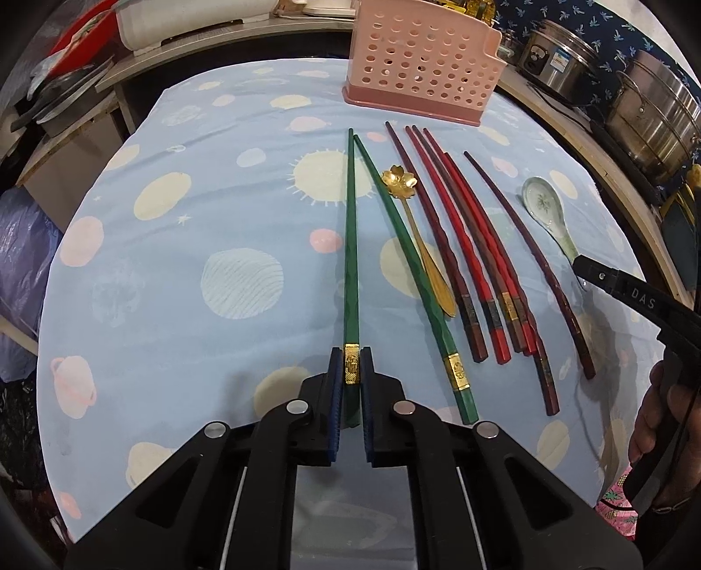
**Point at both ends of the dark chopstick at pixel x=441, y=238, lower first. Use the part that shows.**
x=481, y=361 and x=386, y=122

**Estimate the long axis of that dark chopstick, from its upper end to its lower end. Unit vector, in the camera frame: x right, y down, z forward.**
[0.15, 0.88, -0.45]

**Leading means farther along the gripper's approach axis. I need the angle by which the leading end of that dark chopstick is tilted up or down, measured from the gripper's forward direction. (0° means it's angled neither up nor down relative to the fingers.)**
Up by 47°

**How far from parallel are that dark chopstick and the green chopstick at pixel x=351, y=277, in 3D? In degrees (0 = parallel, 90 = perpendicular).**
9°

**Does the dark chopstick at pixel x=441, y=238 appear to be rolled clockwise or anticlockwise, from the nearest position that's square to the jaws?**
Anticlockwise

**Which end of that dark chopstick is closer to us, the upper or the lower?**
Lower

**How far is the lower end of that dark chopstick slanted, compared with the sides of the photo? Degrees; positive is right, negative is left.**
22

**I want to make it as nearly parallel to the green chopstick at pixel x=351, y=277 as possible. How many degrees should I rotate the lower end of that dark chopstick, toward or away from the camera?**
Turn it toward the camera by 6°

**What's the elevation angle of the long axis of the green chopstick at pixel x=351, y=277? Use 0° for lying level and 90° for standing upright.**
2°

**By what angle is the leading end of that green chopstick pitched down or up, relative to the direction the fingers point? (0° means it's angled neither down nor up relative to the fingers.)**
Up by 45°

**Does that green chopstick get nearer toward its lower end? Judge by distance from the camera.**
Yep

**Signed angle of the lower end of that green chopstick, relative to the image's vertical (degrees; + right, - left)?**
0

